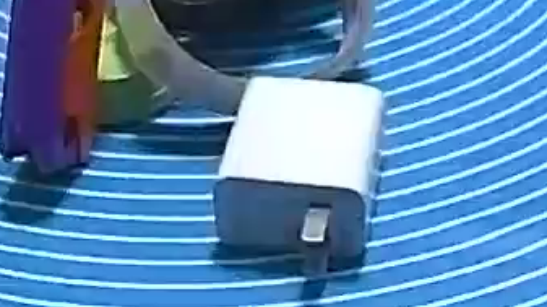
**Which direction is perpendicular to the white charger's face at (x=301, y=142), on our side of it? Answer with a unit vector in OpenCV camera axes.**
(-0.05, -0.77, -0.64)

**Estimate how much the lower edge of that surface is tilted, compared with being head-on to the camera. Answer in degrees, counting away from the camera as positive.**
-51

